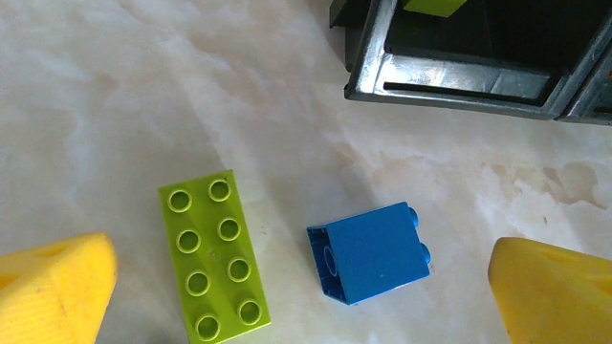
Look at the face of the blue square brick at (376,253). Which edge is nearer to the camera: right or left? left
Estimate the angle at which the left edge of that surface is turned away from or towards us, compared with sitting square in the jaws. 12 degrees towards
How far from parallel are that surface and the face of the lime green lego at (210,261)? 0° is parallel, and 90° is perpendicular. 1 degree
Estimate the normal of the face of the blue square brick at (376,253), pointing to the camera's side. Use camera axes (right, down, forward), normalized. [0.22, -0.20, -0.96]
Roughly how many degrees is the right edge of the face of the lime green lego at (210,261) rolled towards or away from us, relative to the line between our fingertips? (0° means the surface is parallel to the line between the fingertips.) 13 degrees away
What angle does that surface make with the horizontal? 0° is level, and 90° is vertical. 2 degrees
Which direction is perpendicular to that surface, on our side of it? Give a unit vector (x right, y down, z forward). [0.23, -0.20, -0.95]
